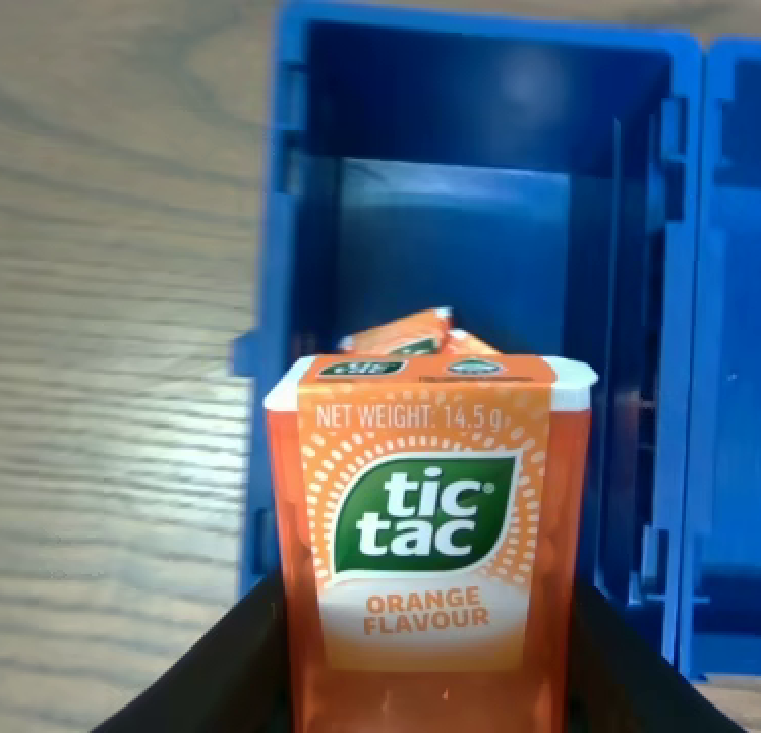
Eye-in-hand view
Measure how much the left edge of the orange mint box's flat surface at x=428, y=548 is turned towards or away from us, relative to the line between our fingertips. 2° towards us.
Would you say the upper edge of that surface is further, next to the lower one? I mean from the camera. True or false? False.
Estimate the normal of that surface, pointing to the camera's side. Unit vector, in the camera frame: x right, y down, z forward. (-0.09, 0.16, -0.98)
